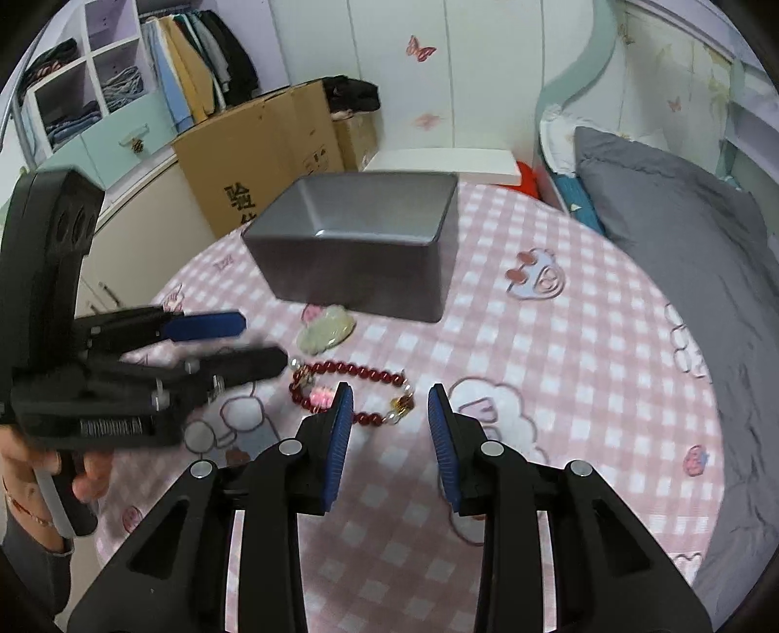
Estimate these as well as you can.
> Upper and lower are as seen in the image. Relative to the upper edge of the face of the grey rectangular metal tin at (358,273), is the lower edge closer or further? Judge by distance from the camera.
further
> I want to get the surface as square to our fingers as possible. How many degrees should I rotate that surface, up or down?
turn it up by 38°
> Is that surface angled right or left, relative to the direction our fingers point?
left
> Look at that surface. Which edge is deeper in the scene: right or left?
left
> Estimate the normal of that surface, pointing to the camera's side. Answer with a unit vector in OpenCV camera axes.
[-0.29, 0.76, -0.58]
